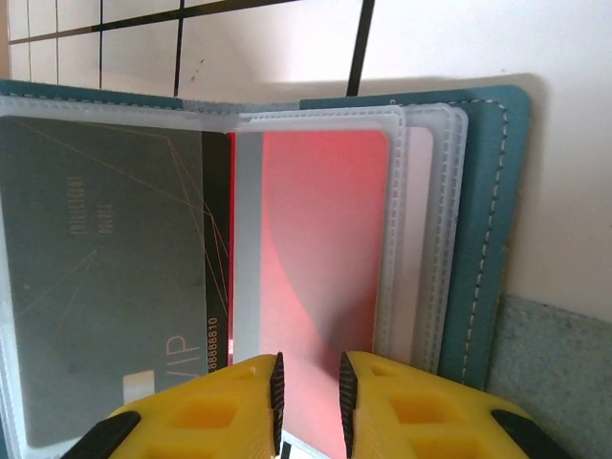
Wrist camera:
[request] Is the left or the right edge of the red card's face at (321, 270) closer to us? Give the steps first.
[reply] Normal (right, down, forward): x=-0.65, y=0.09, z=-0.75
Result: the right edge
